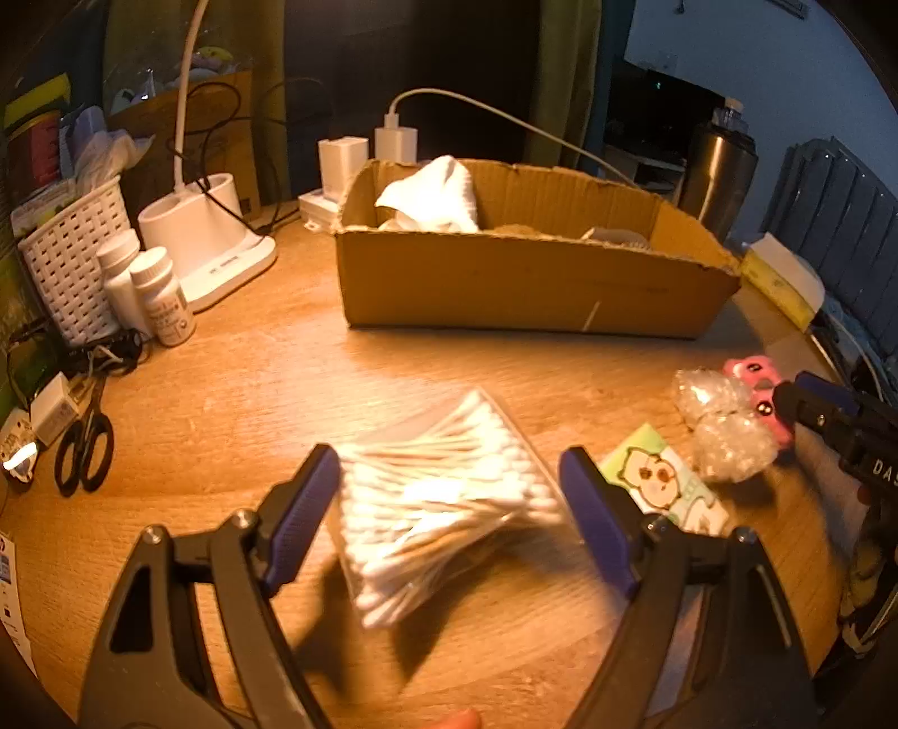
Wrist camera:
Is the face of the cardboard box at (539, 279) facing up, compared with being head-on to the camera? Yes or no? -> No
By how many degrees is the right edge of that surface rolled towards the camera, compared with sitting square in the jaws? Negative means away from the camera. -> -1
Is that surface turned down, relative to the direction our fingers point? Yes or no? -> Yes
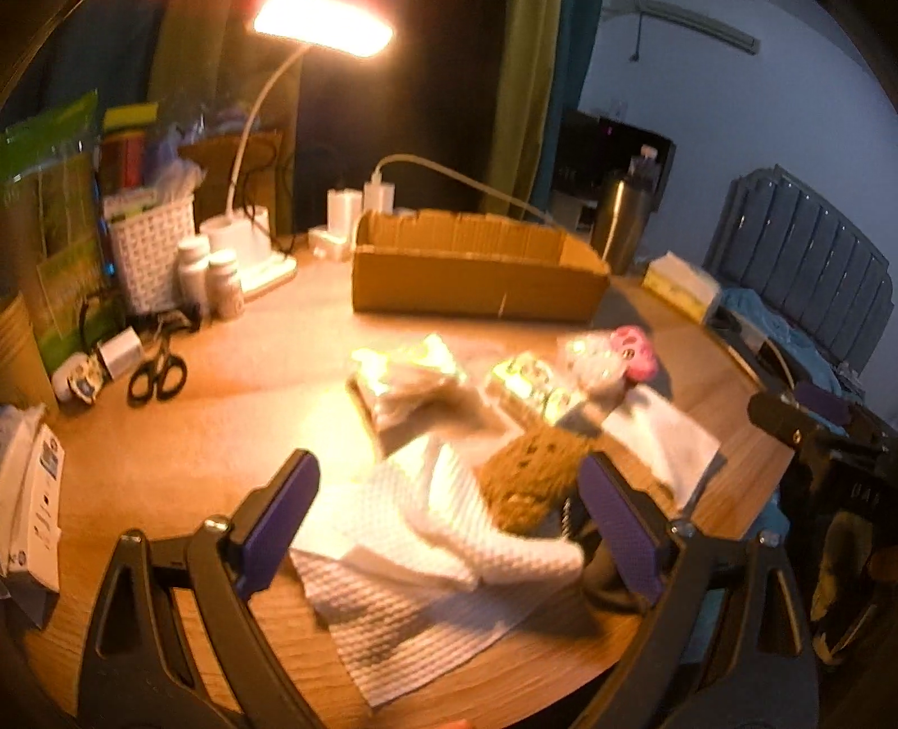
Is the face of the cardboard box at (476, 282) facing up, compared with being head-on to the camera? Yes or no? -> No
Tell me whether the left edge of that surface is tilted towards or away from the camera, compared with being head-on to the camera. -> Towards
